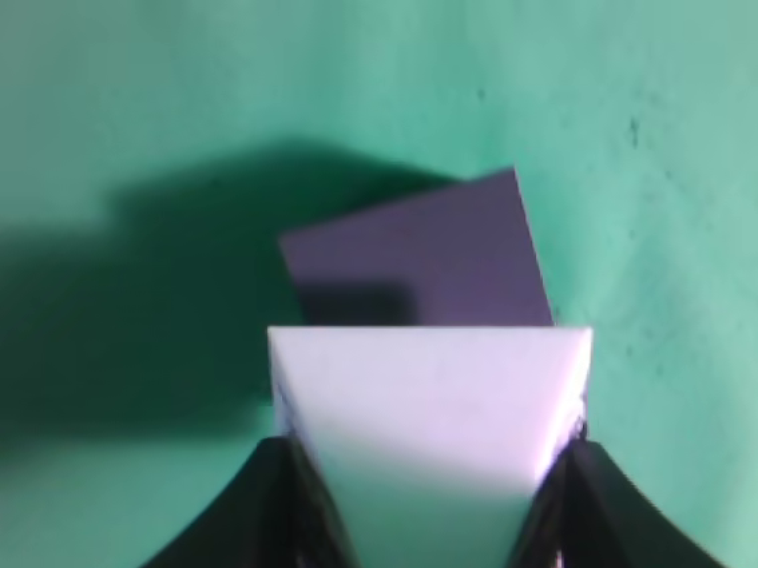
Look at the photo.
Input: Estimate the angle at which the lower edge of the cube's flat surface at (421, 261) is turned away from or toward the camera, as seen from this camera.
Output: 1° away.
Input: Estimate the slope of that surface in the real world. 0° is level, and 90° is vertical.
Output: 4°.
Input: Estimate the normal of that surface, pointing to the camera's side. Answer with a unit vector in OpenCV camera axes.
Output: x=-0.05, y=0.05, z=-1.00
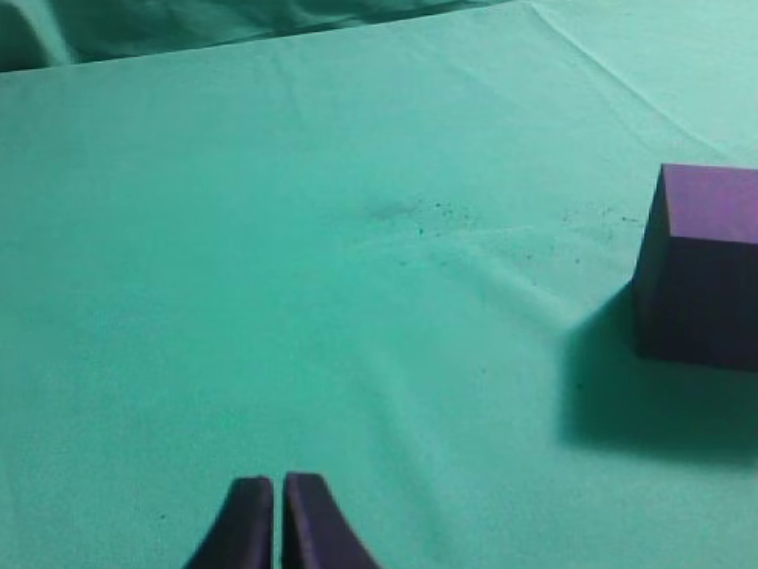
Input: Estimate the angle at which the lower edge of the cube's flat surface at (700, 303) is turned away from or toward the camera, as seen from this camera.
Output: 33° away.
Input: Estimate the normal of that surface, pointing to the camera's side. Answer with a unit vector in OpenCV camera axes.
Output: x=-0.27, y=0.53, z=-0.81
